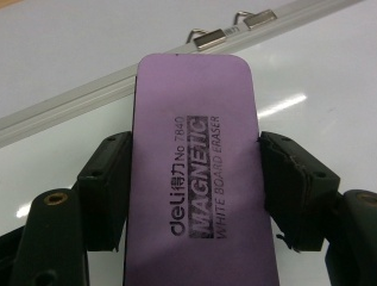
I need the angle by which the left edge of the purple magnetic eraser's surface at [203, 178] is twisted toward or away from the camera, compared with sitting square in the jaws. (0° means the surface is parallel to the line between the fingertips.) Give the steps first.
Normal (right, down, forward): x=0.09, y=-0.40, z=-0.91
Line between the fingertips: x=1.00, y=0.00, z=0.07
Result: toward by 2°
